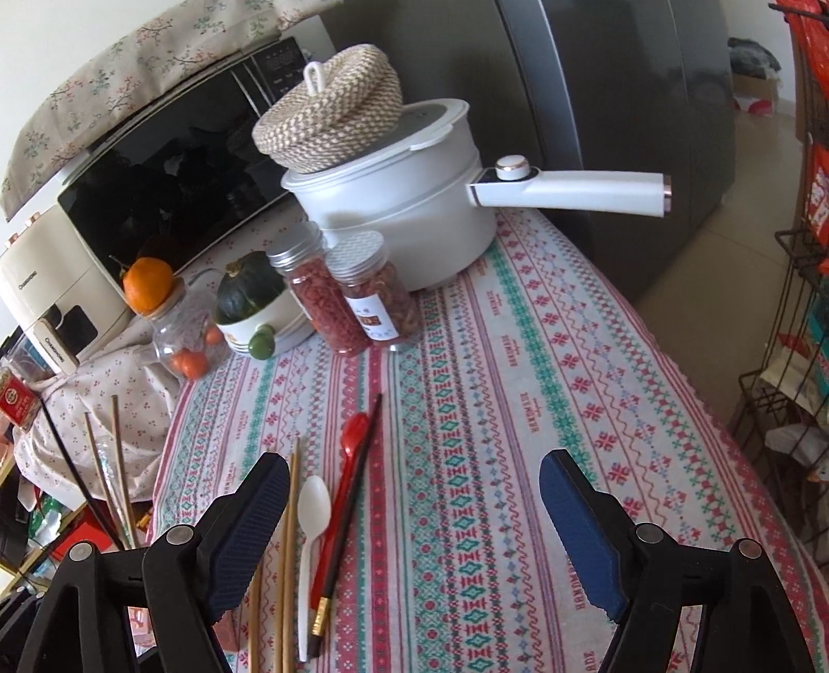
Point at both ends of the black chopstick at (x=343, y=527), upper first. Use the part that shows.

(x=379, y=393) and (x=311, y=659)

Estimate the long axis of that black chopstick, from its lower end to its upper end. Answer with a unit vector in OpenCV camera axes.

[0.16, -0.69, 0.70]

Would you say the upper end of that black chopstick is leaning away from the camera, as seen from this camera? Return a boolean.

true

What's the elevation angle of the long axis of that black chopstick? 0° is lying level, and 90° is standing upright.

2 degrees

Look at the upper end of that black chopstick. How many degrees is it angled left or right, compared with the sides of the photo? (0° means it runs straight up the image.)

right by 15 degrees

